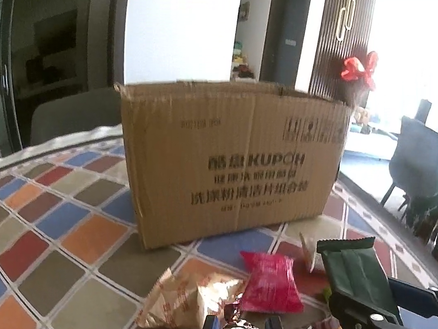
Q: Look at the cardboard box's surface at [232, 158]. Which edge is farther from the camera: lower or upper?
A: lower
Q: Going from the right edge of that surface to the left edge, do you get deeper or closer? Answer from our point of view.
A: closer
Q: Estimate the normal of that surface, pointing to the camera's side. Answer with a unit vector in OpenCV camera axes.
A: x=0.34, y=0.41, z=-0.85
